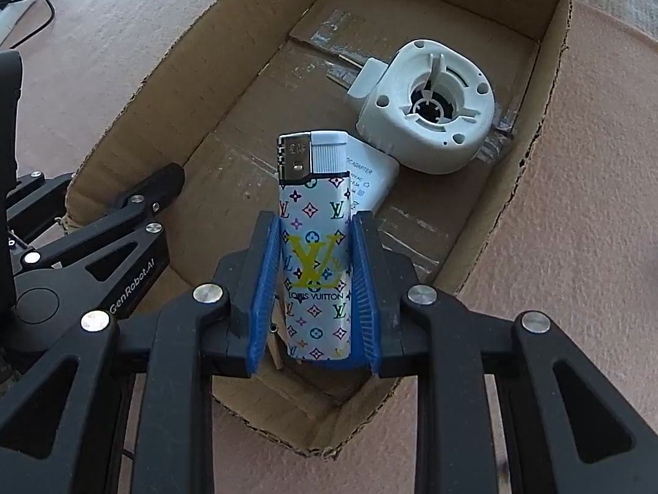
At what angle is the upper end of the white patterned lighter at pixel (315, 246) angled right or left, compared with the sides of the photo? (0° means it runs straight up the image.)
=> 2 degrees left
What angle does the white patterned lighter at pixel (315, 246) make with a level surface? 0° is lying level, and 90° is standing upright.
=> 19 degrees
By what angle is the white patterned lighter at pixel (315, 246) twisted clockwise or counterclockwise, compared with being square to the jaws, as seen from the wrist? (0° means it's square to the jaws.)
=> 2 degrees counterclockwise
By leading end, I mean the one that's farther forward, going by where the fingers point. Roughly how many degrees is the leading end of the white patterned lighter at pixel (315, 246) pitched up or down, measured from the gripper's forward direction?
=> 66 degrees up
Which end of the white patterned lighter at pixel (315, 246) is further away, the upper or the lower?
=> Lower
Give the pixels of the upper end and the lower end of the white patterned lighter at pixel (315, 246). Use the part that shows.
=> (311, 131) and (319, 361)
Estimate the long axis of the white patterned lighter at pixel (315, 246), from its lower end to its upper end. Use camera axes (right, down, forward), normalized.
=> x=-0.03, y=-0.99, z=-0.17
